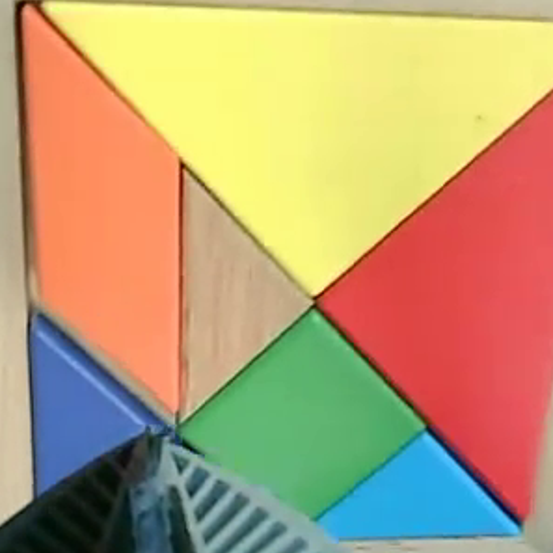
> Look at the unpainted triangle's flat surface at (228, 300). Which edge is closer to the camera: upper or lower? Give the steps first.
Normal (right, down, forward): (0.14, 0.24, -0.96)
Result: The upper edge
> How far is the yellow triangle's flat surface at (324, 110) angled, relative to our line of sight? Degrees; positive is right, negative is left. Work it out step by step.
Normal (right, down, forward): (0.18, 0.23, -0.96)
Result: 13
